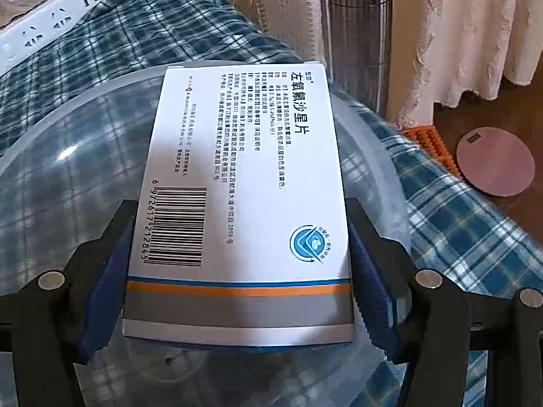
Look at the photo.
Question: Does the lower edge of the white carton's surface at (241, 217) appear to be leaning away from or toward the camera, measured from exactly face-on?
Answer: Toward.

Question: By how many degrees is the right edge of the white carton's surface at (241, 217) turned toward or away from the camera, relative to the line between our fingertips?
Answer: Toward by 5°.

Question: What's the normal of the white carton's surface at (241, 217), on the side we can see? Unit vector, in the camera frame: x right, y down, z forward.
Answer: [-0.01, -0.39, -0.92]

